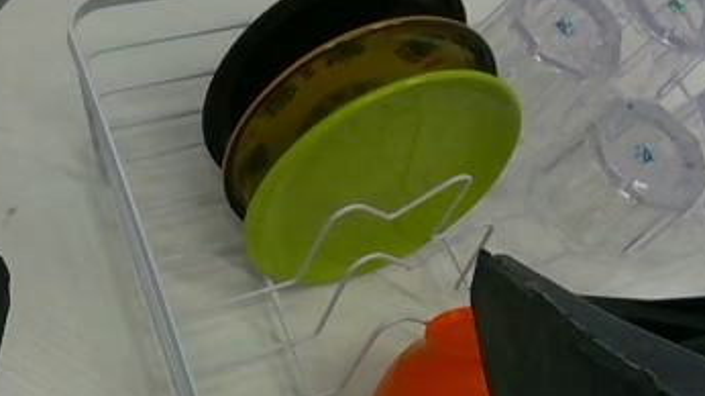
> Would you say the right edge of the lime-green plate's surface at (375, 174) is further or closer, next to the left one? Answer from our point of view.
further
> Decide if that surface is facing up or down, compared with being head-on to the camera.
down
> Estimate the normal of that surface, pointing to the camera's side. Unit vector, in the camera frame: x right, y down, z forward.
(0.48, 0.71, -0.52)
